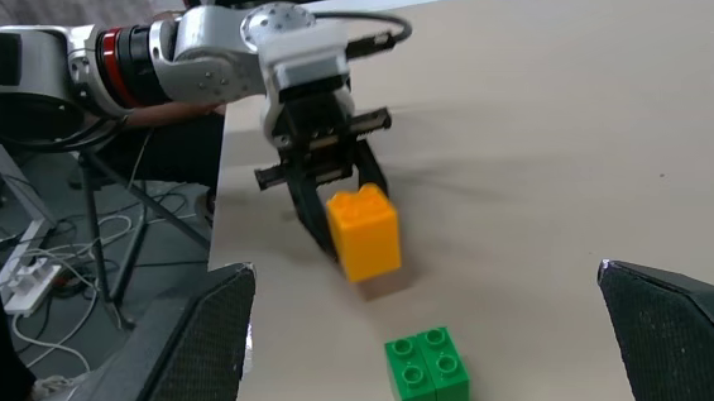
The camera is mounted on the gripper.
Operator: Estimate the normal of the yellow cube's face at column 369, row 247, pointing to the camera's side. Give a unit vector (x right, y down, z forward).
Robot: (0.23, 0.50, -0.83)
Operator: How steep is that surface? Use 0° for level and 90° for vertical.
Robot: 87°
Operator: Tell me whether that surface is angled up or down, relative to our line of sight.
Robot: Down
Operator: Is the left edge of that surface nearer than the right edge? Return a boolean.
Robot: True
